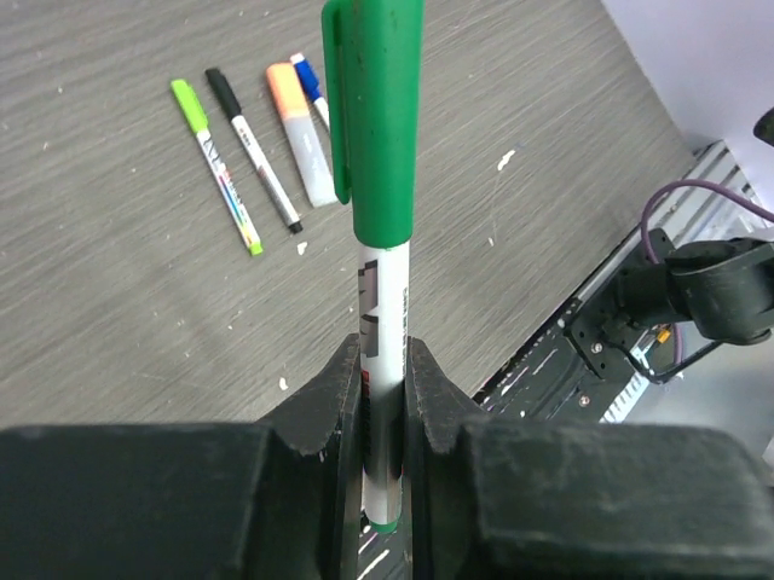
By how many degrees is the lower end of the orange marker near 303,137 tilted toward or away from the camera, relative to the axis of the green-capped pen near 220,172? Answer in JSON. {"direction": "away", "degrees": 1}
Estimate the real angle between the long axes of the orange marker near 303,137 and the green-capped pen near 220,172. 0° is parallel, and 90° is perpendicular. 5 degrees
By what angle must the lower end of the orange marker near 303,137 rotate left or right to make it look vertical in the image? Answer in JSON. {"turn": "left", "degrees": 19}
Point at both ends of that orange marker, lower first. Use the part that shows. 326,205 and 277,63
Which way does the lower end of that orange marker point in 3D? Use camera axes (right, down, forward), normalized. x=0.33, y=0.94, z=0.04
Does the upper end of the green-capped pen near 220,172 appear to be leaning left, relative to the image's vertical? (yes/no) Yes
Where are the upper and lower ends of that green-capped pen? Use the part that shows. 177,79 and 257,254
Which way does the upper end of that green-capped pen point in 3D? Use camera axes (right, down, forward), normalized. x=-0.41, y=-0.91, z=-0.03
